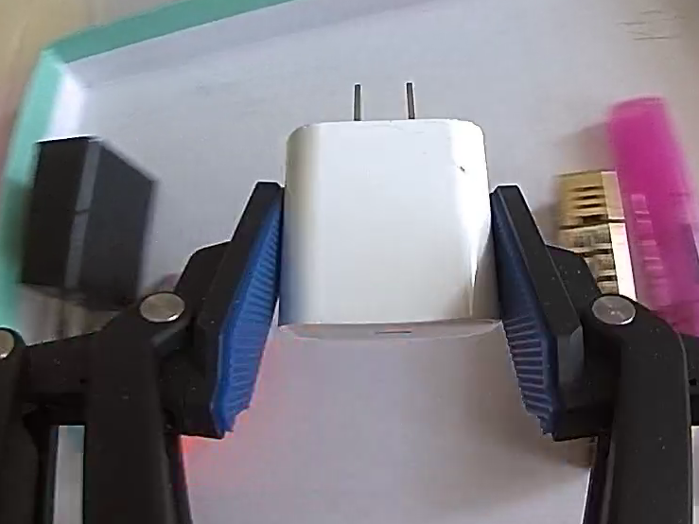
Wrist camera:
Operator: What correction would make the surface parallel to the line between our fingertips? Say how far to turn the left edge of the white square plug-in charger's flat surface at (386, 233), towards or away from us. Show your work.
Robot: Normal (right, down, forward): x=-0.08, y=-0.21, z=-0.97
Line between the fingertips: x=1.00, y=0.01, z=-0.05
Result: turn it towards us by 2 degrees
